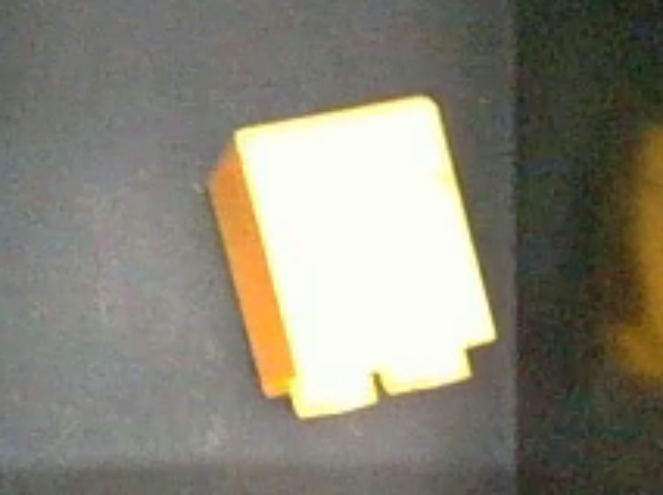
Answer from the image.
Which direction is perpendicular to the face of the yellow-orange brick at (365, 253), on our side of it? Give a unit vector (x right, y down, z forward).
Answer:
x=0.16, y=-0.13, z=-0.98
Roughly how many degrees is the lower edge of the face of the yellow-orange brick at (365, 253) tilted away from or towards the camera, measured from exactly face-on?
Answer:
towards the camera by 7 degrees
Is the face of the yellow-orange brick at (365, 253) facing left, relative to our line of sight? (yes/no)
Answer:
no
